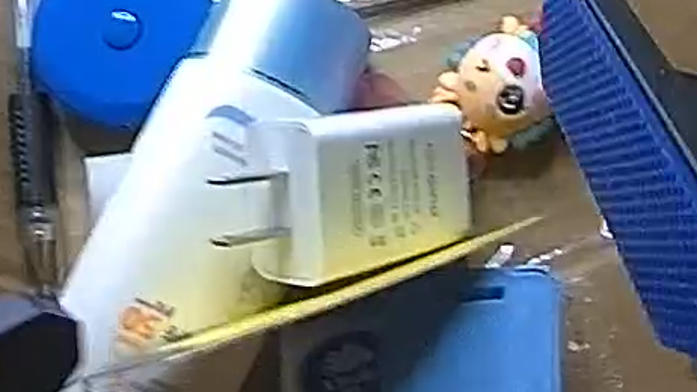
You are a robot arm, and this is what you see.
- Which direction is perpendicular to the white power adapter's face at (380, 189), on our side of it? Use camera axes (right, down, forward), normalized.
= (0.58, 0.00, -0.82)
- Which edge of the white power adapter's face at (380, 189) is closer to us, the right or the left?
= The left edge.
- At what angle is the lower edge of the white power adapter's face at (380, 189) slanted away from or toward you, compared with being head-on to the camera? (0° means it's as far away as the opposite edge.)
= 1 degree toward me.
